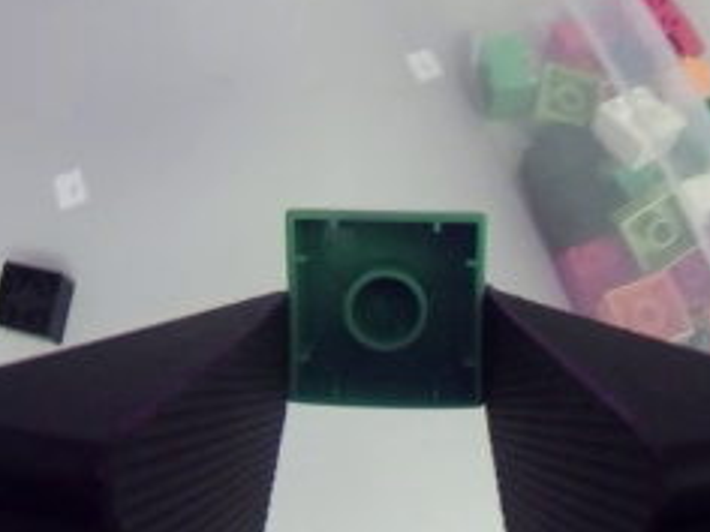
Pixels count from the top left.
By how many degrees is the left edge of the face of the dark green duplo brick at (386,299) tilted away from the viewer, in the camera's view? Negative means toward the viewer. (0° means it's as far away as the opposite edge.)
3
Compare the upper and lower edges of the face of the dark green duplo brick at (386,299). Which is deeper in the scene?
the lower edge
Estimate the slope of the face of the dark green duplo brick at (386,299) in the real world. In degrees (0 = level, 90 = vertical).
25°
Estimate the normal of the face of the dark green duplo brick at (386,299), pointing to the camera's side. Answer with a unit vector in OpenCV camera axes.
(-0.09, 0.12, -0.99)
